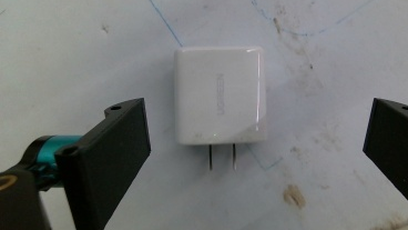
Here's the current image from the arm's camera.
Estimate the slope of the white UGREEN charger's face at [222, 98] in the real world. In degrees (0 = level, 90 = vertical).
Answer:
1 degree
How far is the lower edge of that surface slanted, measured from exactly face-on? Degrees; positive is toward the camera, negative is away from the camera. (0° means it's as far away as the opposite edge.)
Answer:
4
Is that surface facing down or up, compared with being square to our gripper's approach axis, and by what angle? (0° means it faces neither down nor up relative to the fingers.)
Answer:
Up by 20 degrees
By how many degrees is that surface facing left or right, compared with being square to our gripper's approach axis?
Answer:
Right by 3 degrees
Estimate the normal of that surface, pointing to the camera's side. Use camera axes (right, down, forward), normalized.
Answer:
x=-0.08, y=-0.01, z=-1.00
